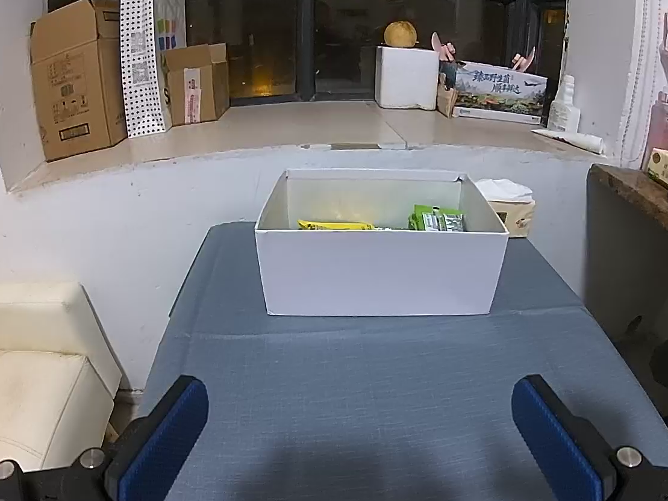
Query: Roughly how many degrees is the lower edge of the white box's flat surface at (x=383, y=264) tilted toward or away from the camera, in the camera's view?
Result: Away by 35 degrees
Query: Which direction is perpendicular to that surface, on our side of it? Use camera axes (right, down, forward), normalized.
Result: x=-0.03, y=0.54, z=-0.84
